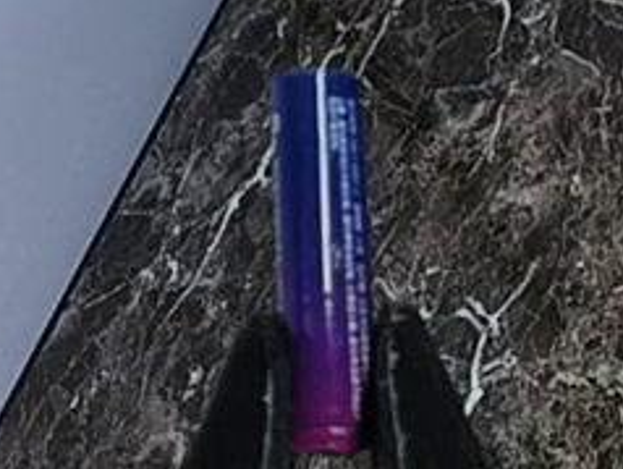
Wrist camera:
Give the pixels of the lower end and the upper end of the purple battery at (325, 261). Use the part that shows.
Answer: (331, 452) and (319, 69)
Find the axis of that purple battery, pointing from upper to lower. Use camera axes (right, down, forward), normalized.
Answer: (0.03, 0.99, -0.14)
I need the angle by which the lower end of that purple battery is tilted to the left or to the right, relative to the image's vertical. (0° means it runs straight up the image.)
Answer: 2 deg to the right.
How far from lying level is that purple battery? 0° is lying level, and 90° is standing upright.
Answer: 26 deg.
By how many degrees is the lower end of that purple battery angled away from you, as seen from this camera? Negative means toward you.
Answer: -7
